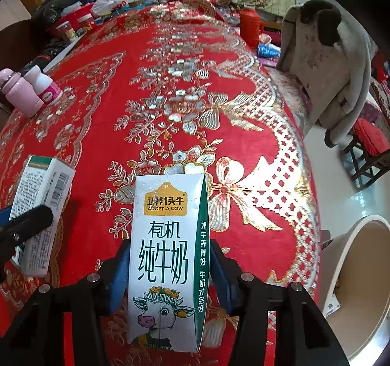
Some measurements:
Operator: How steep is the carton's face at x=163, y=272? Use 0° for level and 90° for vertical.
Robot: 3°
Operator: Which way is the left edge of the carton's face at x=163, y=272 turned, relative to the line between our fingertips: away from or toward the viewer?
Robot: away
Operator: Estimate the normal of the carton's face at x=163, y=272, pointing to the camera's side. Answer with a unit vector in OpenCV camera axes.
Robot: x=-0.02, y=-0.44, z=-0.90
